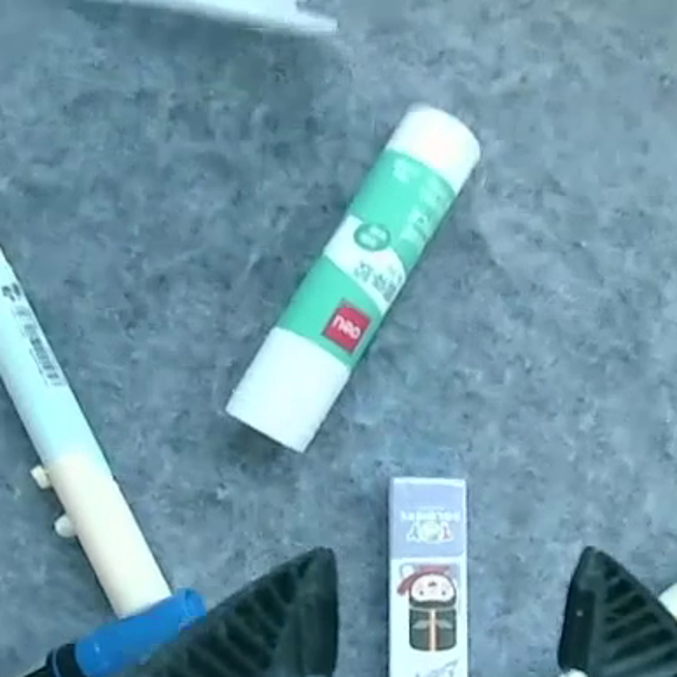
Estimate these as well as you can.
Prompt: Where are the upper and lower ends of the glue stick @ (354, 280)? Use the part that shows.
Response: (455, 118) and (259, 432)

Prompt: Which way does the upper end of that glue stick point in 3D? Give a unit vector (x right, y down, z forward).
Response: (0.52, -0.84, 0.17)

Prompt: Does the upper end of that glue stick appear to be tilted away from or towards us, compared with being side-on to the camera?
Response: away

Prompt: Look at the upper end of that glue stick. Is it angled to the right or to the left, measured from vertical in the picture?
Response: right

